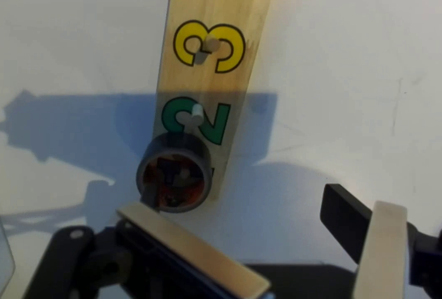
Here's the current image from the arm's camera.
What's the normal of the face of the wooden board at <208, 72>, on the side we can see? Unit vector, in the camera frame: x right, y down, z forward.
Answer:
[0.03, 0.40, -0.92]
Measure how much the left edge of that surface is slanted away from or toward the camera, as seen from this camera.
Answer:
0 degrees
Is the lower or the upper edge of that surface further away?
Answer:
lower
